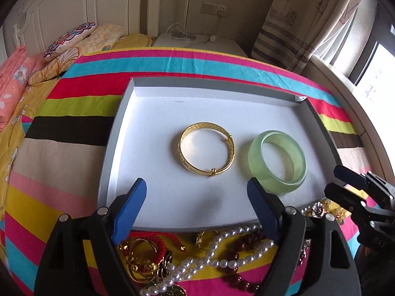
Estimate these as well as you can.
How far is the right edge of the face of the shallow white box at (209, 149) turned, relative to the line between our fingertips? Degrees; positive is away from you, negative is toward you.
7
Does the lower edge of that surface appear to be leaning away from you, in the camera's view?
nope
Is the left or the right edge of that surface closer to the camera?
left
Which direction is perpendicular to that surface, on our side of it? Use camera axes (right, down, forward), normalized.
(0.15, -0.50, -0.85)
